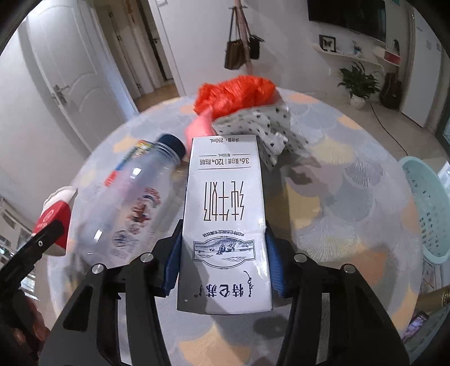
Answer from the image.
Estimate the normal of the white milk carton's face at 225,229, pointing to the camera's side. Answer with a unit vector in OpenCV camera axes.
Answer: [-0.04, -0.48, -0.87]
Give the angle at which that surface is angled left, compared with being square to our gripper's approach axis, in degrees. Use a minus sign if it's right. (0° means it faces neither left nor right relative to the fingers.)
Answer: 4
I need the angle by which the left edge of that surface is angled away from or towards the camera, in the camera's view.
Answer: Away from the camera by 2°
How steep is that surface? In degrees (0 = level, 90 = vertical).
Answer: 10°
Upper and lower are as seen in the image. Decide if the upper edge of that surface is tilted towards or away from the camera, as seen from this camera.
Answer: Away from the camera
